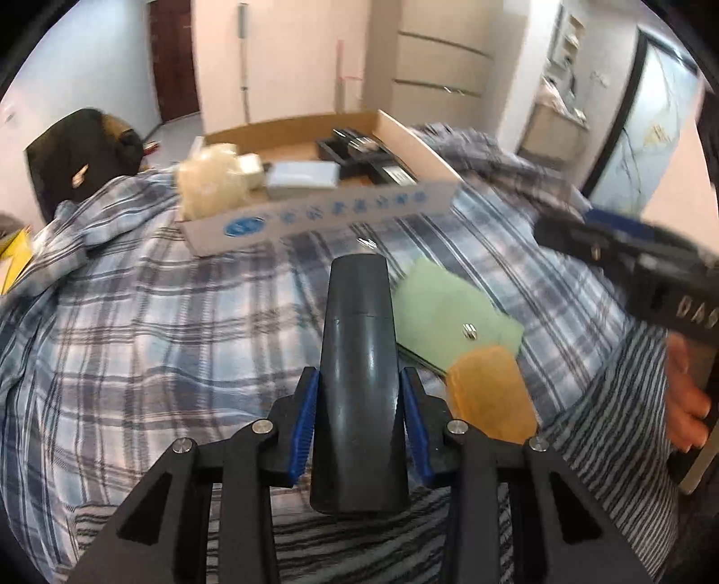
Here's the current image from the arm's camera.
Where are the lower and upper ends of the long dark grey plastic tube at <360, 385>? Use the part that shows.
<356, 515> and <363, 254>
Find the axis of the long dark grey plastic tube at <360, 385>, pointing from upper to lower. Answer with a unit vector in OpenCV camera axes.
x=-0.03, y=0.71, z=-0.70
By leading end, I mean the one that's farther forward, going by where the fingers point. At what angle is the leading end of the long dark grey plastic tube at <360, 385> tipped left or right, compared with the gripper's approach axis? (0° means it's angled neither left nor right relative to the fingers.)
Right by 2°.
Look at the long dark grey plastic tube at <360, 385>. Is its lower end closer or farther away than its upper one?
Closer.
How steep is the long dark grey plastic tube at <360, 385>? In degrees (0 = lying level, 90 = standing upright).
7°.
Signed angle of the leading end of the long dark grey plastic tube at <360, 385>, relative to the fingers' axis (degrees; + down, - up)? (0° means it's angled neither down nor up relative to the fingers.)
-32
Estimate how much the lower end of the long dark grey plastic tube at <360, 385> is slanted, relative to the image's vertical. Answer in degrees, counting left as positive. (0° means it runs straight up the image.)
2
